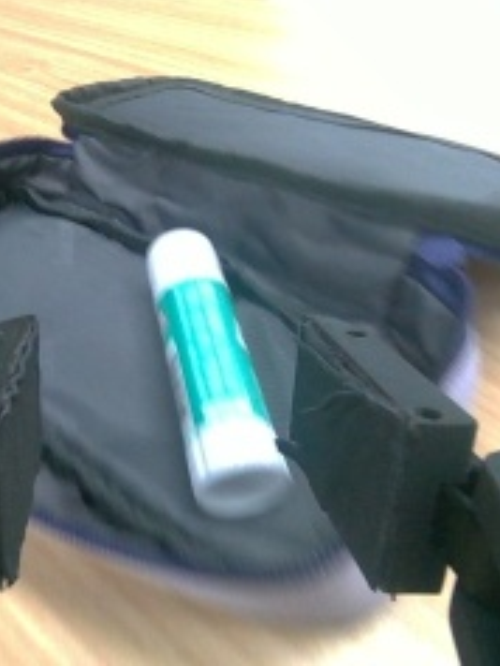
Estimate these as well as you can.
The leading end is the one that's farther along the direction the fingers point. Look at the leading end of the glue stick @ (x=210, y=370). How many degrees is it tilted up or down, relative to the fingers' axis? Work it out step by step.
Ends: upper (x=175, y=228); lower (x=246, y=518)
Axis, lower to upper (right, down, forward): [-0.23, -0.73, 0.64]
Fingers: [-0.21, -0.30, 0.93]
Result: Up by 30 degrees
